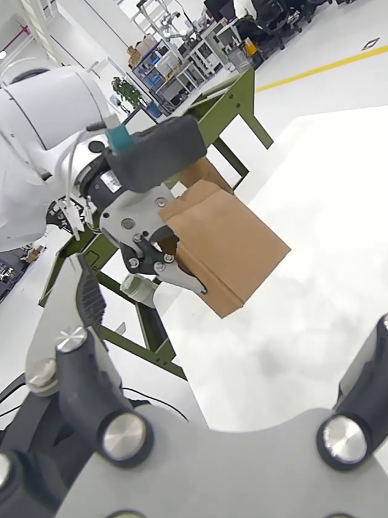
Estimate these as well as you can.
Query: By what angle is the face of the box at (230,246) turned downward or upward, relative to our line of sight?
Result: 25° up.
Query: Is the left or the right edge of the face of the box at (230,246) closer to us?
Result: Left.
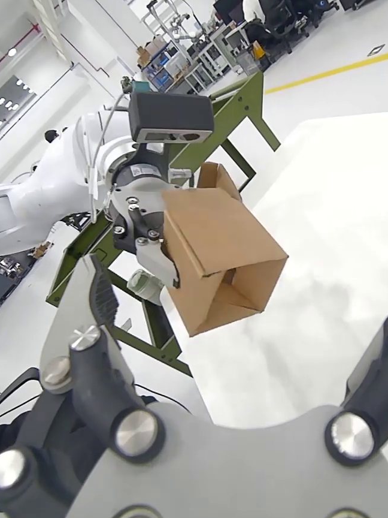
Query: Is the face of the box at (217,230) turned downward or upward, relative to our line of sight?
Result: Up.
